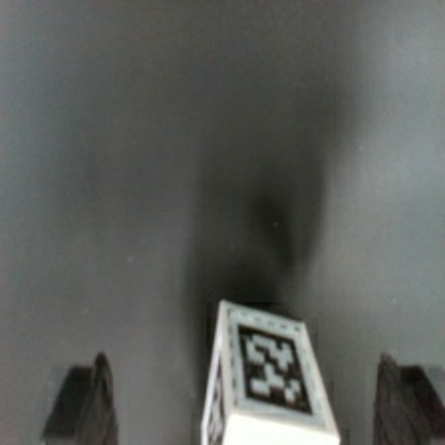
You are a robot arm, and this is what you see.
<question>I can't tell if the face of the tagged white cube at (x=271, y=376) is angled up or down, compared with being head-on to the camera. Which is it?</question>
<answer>up</answer>
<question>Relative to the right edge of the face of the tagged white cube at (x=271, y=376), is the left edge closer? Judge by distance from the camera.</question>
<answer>yes</answer>
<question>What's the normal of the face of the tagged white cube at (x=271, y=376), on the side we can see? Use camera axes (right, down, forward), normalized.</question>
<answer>x=0.21, y=-0.90, z=-0.38</answer>
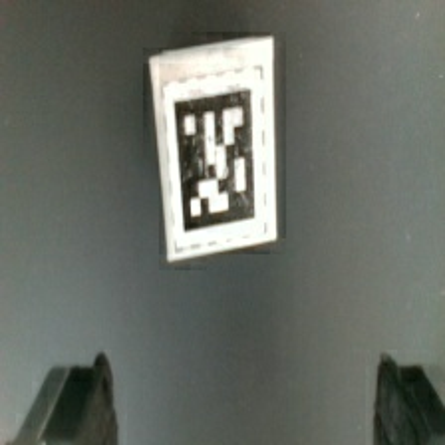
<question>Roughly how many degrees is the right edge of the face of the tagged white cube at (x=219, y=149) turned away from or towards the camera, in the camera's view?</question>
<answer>away from the camera by 3 degrees</answer>
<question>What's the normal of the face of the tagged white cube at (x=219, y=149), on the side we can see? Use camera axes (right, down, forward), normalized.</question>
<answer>x=0.05, y=0.30, z=-0.95</answer>
